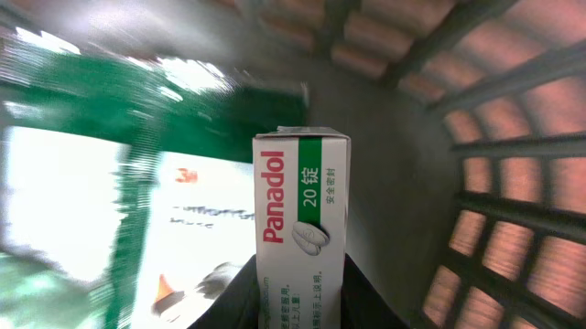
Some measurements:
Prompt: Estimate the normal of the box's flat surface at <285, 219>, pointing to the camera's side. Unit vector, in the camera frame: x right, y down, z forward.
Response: (-0.07, 0.17, -0.98)

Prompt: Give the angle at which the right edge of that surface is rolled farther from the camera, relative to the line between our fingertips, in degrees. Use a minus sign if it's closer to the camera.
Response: -3

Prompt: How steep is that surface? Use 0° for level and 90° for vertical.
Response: 13°

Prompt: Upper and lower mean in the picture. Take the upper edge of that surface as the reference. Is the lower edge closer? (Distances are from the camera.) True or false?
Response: false

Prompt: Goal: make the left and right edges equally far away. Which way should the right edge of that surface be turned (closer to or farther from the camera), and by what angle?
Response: turn it farther from the camera by 6°

